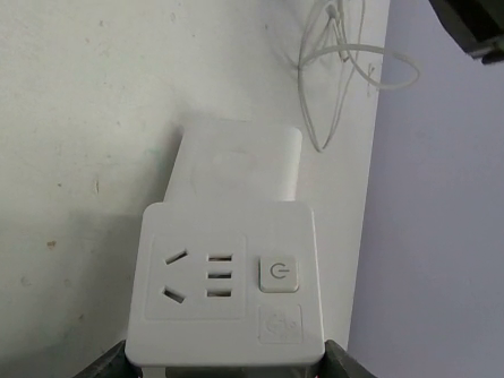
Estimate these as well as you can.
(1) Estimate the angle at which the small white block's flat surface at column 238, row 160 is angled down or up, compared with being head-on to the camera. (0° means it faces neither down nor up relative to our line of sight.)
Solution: 46 deg up.
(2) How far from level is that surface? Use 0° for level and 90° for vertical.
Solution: 77 deg.
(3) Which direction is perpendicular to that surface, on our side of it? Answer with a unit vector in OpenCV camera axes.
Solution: [-0.04, -0.67, -0.74]
